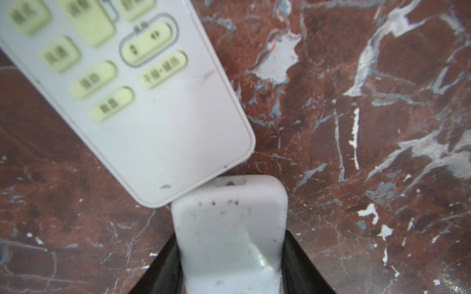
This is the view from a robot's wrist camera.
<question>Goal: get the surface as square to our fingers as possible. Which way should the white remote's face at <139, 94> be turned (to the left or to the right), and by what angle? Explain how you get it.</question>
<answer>Normal (right, down, forward): x=0.07, y=0.34, z=-0.94
Fingers: x=-0.02, y=-0.45, z=0.89
Result: Turn it 3 degrees left</answer>
